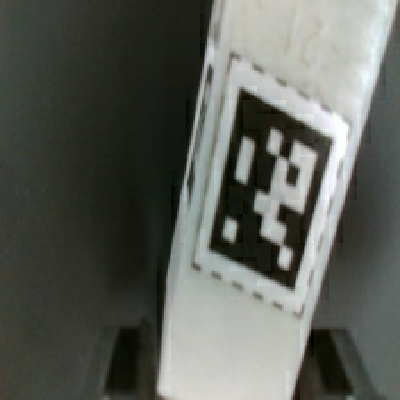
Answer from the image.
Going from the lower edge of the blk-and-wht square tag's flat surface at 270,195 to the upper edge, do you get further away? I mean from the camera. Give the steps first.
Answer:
Normal (right, down, forward): (0.02, 0.25, -0.97)
Result: Nope.
